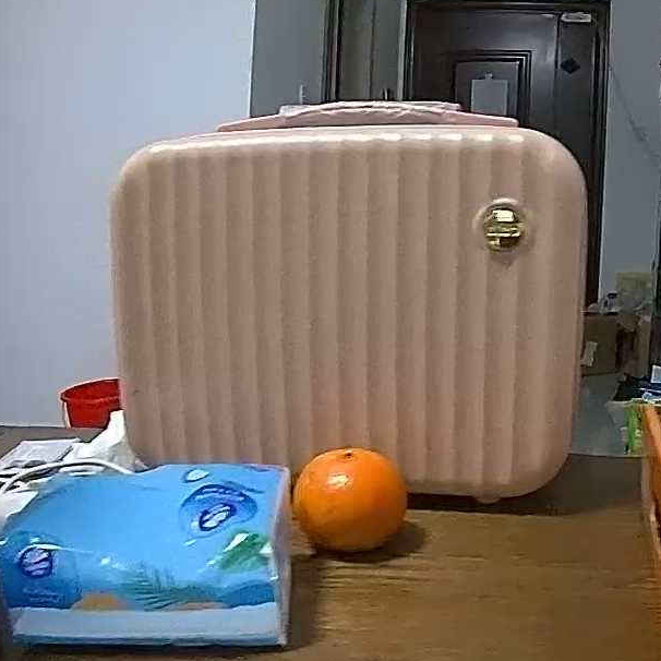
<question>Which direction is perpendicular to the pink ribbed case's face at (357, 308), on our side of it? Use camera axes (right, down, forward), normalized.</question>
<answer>(-0.25, 0.16, -0.96)</answer>
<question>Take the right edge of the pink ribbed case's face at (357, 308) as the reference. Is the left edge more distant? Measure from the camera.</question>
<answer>Yes</answer>
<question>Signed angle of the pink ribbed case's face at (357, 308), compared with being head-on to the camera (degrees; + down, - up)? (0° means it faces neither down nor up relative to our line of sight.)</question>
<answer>8</answer>
